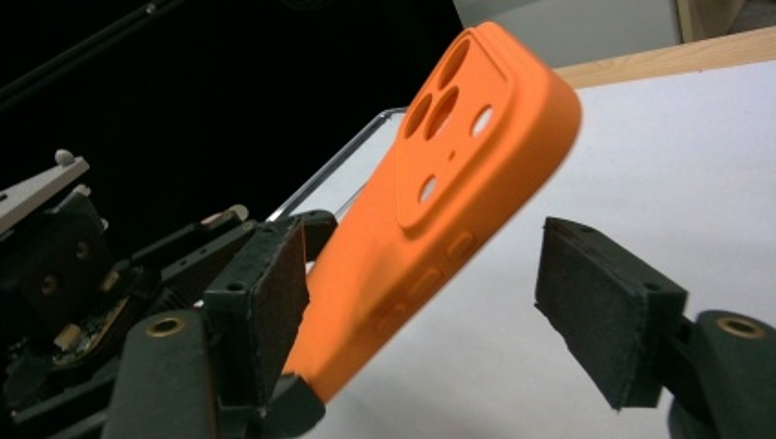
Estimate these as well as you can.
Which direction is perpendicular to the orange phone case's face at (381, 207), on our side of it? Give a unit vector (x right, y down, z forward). x=-0.86, y=-0.39, z=-0.33
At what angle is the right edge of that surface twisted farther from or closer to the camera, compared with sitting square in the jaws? 60° closer
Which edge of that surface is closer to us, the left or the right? right
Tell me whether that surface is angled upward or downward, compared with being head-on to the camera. up
